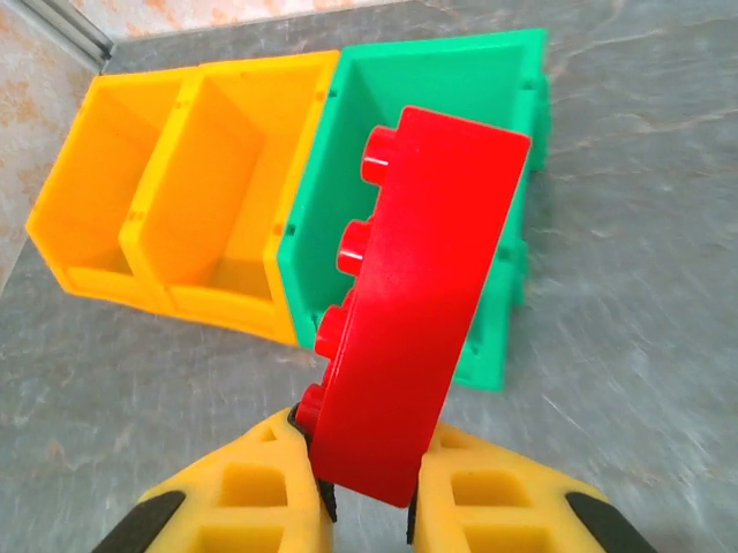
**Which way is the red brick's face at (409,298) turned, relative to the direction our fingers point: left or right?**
Left.

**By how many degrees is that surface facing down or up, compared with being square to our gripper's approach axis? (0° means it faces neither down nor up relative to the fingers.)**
19° up.

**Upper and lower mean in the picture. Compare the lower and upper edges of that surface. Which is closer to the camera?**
The upper edge.

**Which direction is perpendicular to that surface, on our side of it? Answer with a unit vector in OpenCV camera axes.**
[-0.14, 0.14, -0.98]

